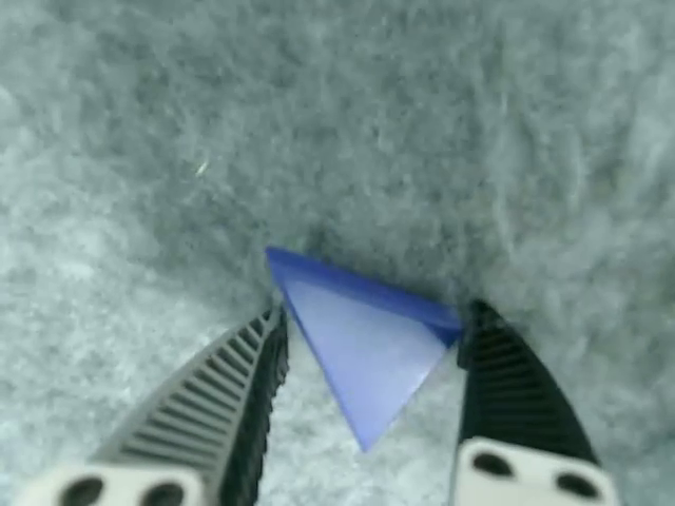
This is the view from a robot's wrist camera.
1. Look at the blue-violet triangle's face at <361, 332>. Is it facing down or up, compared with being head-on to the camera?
Down
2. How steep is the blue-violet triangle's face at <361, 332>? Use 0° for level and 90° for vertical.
6°
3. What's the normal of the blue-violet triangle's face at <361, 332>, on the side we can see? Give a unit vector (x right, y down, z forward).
x=-0.01, y=0.39, z=-0.92
